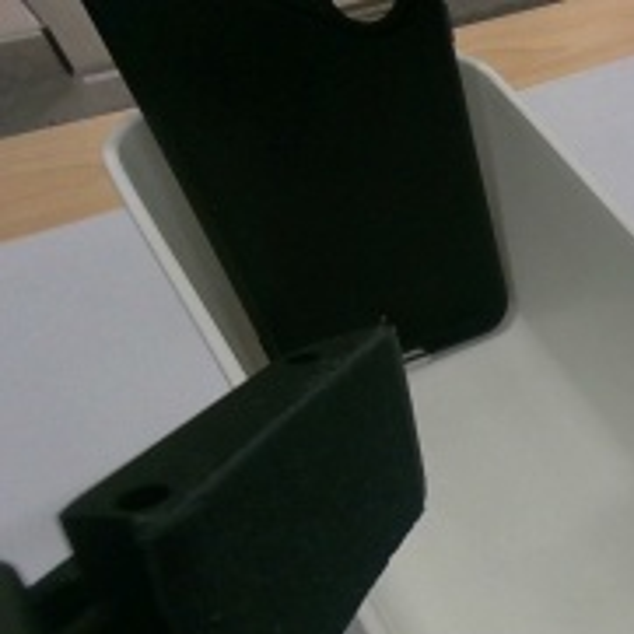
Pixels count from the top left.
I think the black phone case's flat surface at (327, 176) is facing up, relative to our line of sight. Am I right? no
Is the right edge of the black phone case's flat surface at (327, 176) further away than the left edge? yes
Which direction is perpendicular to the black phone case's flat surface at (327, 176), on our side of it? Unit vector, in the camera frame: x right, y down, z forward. [0.22, 0.47, -0.85]
